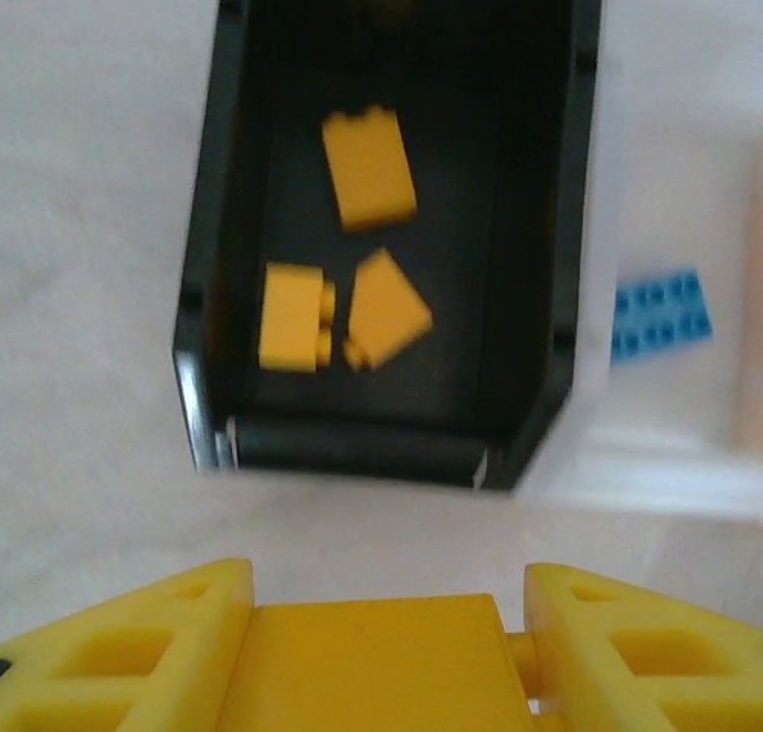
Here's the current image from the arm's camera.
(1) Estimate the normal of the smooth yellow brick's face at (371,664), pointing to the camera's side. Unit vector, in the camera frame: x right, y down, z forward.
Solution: x=-0.04, y=-0.94, z=-0.33
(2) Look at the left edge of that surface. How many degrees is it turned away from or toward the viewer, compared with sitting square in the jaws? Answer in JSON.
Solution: {"direction": "away", "degrees": 2}
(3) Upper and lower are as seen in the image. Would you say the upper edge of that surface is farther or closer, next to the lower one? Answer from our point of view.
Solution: farther
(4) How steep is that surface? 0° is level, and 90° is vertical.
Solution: 69 deg
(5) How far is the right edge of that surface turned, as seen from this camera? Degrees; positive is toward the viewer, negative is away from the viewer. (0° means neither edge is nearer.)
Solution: 4
